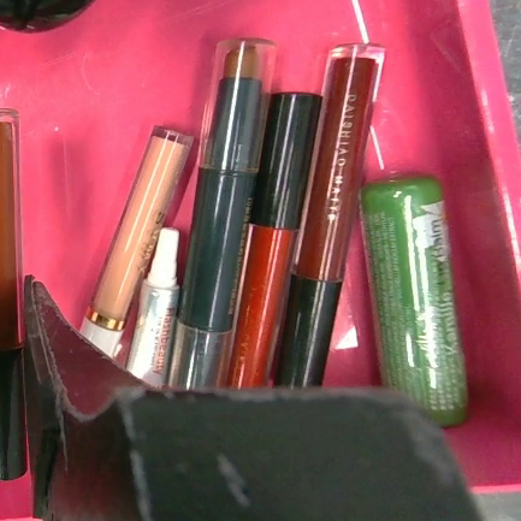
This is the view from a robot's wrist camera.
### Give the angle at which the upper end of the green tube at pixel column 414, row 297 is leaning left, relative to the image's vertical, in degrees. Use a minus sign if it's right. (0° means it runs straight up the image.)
6

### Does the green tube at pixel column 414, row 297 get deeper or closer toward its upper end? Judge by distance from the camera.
Closer.

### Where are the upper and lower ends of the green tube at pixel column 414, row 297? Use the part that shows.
column 400, row 177 and column 428, row 425

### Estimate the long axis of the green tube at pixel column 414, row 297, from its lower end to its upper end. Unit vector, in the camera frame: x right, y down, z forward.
x=-0.11, y=-0.97, z=-0.22

